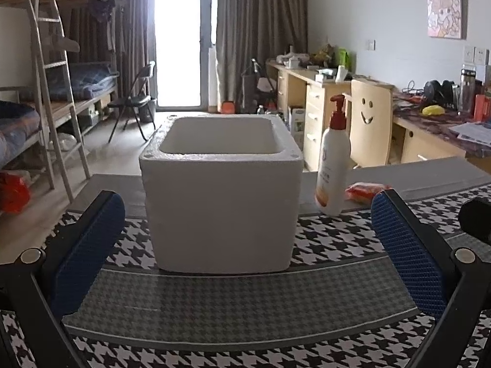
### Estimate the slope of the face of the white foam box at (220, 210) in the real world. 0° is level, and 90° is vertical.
90 deg

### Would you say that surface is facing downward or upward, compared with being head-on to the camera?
down

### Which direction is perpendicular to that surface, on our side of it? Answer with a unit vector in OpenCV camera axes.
x=0.06, y=0.48, z=-0.87

